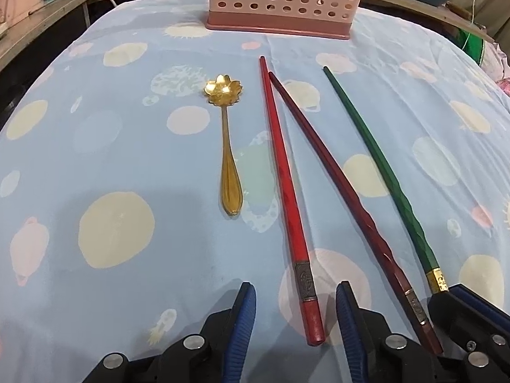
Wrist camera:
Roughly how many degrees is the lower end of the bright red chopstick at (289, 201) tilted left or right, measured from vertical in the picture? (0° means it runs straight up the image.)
right by 11 degrees
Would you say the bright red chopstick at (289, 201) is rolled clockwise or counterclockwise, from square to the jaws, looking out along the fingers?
counterclockwise
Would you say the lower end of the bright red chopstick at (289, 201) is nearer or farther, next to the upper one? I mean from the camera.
nearer
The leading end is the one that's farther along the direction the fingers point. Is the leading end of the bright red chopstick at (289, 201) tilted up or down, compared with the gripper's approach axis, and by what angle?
up by 45 degrees
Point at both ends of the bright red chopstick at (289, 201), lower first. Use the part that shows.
(317, 346) and (261, 56)
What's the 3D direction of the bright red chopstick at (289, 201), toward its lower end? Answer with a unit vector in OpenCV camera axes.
x=0.09, y=0.81, z=-0.58
